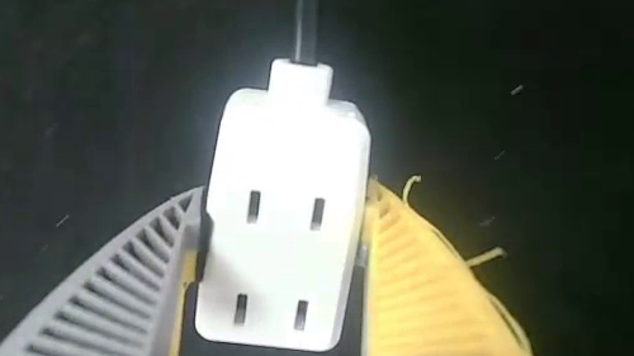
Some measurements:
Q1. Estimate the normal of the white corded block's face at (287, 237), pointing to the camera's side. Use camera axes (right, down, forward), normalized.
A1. (0.05, 0.29, -0.96)

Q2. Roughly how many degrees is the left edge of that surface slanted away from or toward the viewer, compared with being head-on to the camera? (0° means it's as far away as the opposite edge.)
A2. 0 deg.

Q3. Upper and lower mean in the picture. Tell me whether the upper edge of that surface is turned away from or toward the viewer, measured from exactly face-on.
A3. Toward the viewer.

